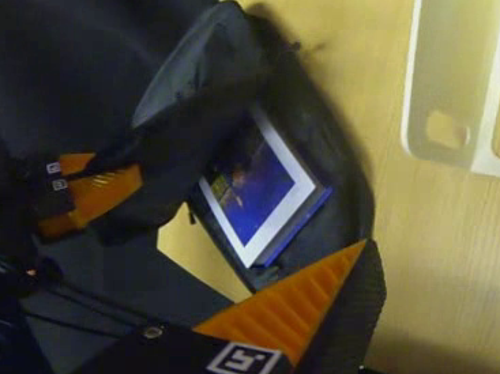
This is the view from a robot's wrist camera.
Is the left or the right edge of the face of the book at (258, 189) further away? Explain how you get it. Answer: Normal (right, down, forward): [-0.78, -0.02, -0.62]
Result: The left edge
